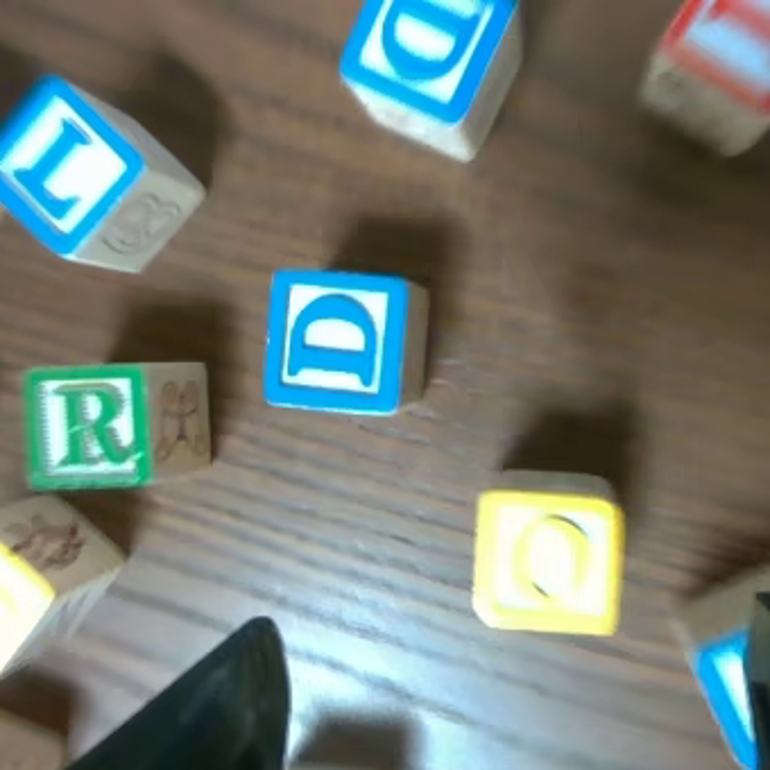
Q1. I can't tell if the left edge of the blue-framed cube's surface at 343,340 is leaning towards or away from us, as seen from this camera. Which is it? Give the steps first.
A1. Normal (right, down, forward): [-0.23, 0.02, -0.97]
Result: Away from us.

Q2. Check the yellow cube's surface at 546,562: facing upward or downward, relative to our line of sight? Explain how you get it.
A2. Normal (right, down, forward): [-0.24, 0.09, -0.97]
Result: Downward.

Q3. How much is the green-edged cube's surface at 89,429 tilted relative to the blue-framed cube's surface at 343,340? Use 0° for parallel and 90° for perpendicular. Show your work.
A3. Normal (right, down, forward): [-0.23, 0.04, -0.97]
Other normal: [-0.23, 0.02, -0.97]
Result: 1 deg.

